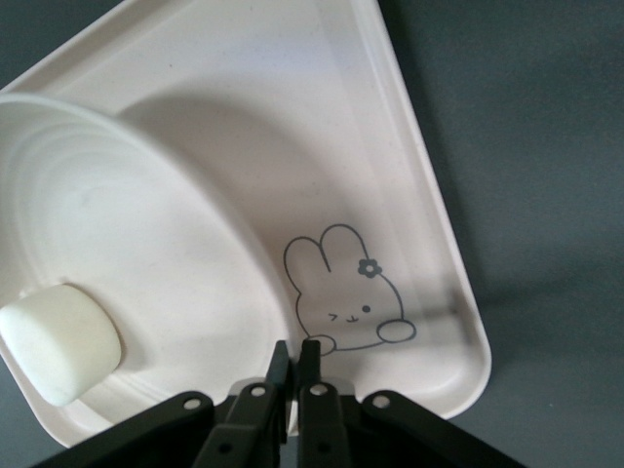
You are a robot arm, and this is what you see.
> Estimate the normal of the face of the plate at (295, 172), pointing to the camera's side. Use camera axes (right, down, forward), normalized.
[-0.30, 0.27, -0.92]
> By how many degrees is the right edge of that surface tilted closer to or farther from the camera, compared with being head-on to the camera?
20 deg closer to the camera
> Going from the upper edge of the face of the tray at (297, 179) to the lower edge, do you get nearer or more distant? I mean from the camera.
More distant
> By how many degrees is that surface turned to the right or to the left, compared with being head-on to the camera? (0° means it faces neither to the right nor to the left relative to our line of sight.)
20 deg to the left
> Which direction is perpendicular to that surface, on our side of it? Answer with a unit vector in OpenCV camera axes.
[-0.30, 0.27, -0.92]
